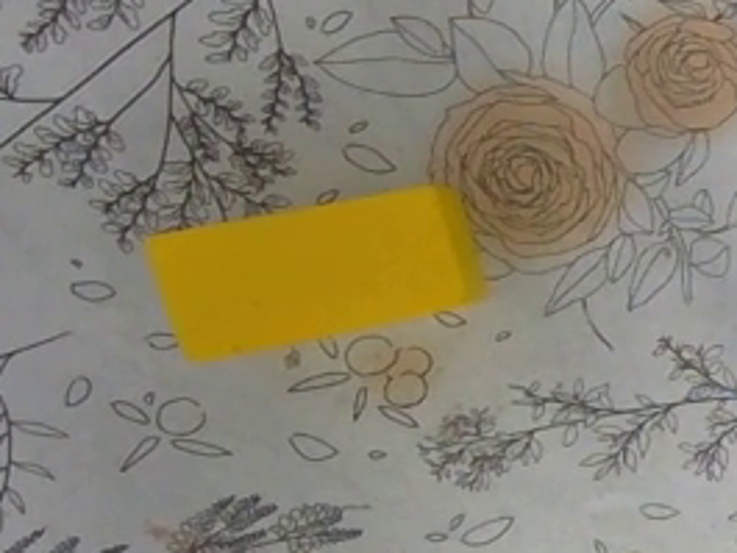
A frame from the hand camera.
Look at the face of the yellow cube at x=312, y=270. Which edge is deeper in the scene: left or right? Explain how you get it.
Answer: Normal (right, down, forward): (-0.24, 0.03, -0.97)
Result: Left
